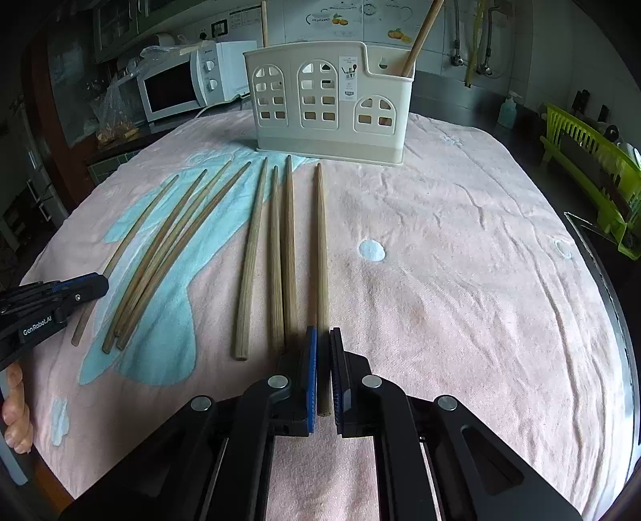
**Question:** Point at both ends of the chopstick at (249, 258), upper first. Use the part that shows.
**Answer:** (266, 157) and (241, 360)

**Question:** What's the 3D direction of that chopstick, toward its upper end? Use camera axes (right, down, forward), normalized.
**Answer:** [-0.10, -0.74, 0.67]

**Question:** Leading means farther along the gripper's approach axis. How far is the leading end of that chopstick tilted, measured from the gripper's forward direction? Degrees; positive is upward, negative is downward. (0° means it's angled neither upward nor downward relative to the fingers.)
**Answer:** 36

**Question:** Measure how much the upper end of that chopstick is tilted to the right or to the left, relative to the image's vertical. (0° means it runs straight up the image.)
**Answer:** 7° right

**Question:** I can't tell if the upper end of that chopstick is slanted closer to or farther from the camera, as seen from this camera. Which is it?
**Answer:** farther

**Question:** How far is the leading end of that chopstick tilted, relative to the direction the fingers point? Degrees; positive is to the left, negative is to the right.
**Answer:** 7

